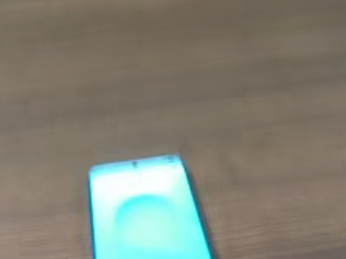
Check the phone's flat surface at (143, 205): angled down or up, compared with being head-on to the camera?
Up.
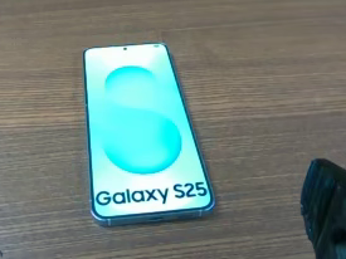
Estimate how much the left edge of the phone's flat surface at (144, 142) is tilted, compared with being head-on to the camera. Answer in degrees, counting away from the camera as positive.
-2
